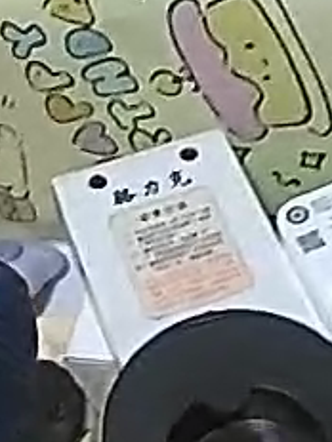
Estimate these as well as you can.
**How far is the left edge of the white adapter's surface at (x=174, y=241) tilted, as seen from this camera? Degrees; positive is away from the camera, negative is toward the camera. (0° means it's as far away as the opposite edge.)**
7

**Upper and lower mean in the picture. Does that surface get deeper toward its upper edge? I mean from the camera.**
Yes

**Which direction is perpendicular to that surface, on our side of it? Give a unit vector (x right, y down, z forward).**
[-0.10, -0.58, -0.81]

